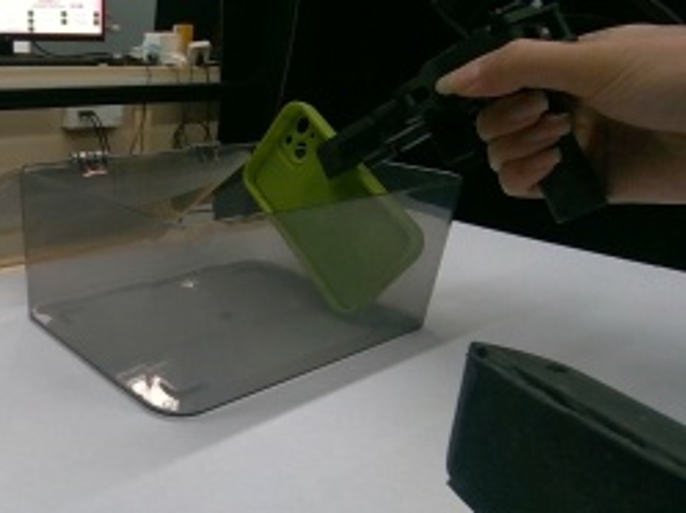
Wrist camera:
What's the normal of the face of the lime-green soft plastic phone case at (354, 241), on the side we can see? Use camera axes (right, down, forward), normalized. x=0.80, y=0.28, z=-0.53
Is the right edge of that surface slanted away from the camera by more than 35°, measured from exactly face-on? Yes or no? Yes
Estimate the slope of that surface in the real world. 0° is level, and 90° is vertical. 90°
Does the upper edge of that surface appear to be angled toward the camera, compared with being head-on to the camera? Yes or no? Yes
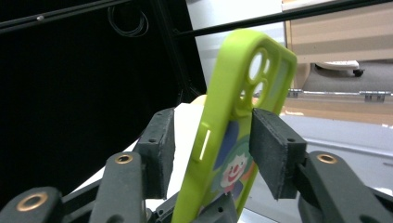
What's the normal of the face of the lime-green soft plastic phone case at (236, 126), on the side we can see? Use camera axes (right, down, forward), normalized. x=0.71, y=0.37, z=-0.60
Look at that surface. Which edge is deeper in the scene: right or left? The right edge
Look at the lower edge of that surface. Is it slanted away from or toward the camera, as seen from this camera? Away from the camera
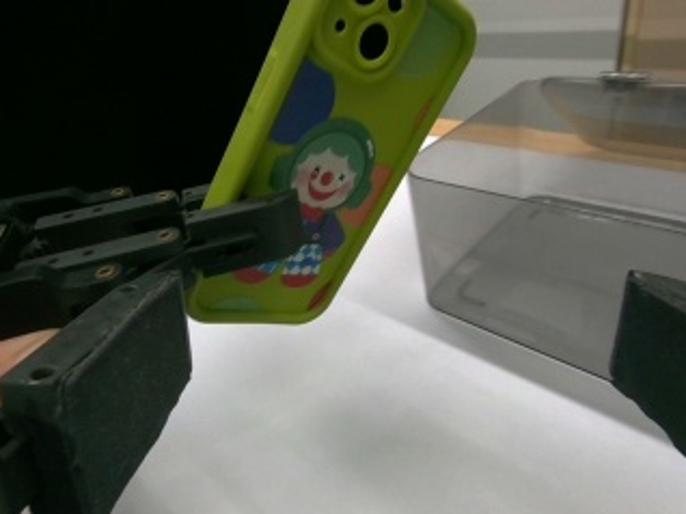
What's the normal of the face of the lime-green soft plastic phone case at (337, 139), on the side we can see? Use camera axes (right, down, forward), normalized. x=0.50, y=0.57, z=-0.65
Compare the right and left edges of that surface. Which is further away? The right edge
